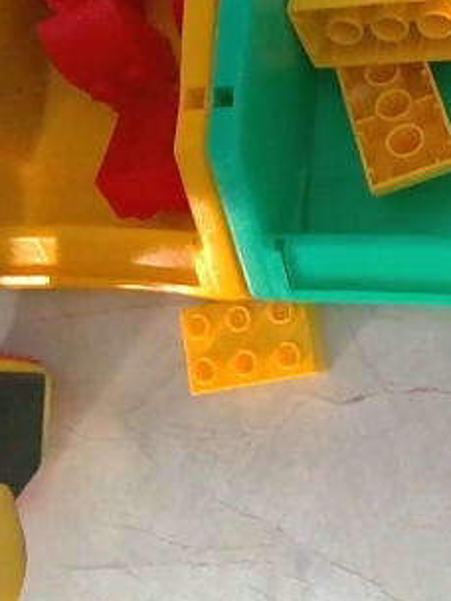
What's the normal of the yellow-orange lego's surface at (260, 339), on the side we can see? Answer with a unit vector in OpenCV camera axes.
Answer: x=-0.34, y=0.00, z=-0.94
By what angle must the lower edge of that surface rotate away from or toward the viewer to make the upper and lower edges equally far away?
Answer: turn it 3° toward the viewer
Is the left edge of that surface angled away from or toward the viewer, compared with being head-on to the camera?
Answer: away from the viewer
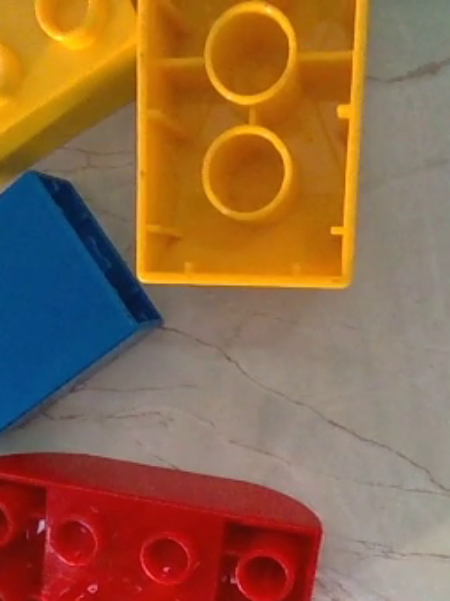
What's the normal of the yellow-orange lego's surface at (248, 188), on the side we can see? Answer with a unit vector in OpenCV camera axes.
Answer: x=-0.18, y=-0.06, z=-0.98
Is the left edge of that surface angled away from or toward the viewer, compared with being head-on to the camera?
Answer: away from the viewer
